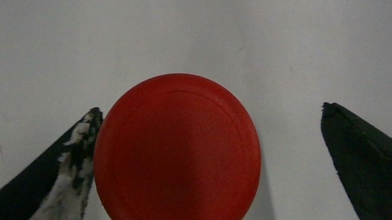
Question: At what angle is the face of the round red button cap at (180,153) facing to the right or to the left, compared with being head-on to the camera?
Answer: 5° right

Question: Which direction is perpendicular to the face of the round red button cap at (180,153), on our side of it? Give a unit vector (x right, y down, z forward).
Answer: (0.13, -0.18, -0.97)

